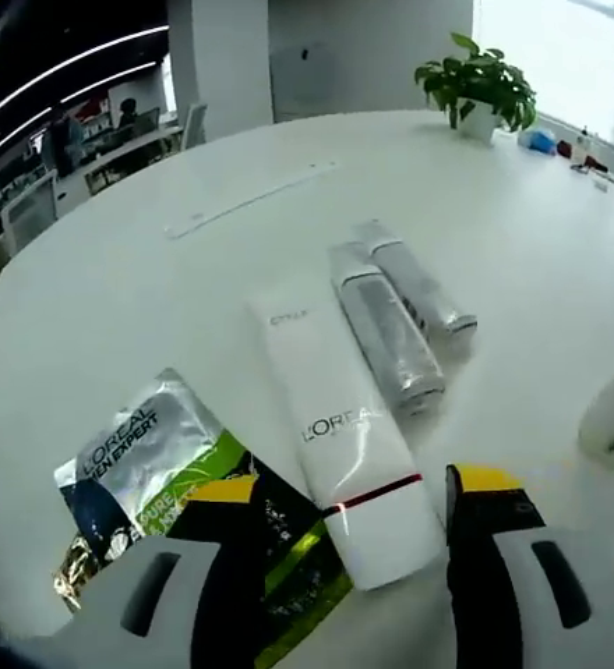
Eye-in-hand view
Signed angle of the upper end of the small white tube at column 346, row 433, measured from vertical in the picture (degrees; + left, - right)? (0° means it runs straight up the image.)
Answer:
22
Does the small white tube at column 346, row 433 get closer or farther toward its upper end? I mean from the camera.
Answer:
farther
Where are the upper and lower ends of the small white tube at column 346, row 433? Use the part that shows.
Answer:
column 290, row 285 and column 408, row 574
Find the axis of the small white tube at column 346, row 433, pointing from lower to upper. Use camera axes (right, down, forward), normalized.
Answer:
x=-0.24, y=-0.64, z=0.73
